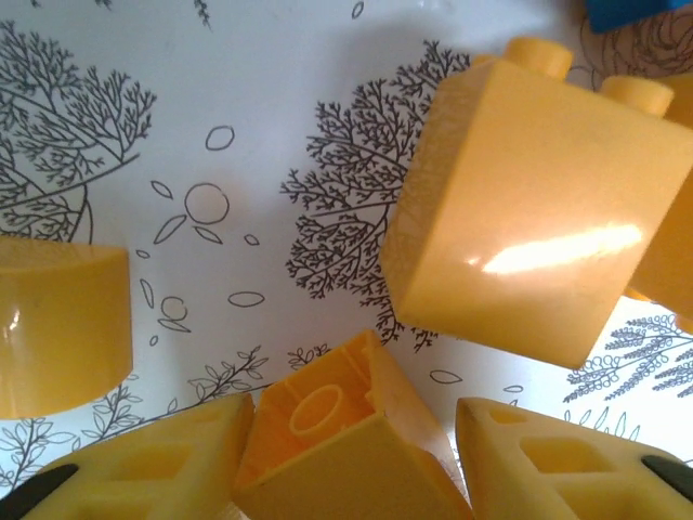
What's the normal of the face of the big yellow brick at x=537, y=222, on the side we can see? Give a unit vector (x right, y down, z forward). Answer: (0.01, 0.29, -0.96)
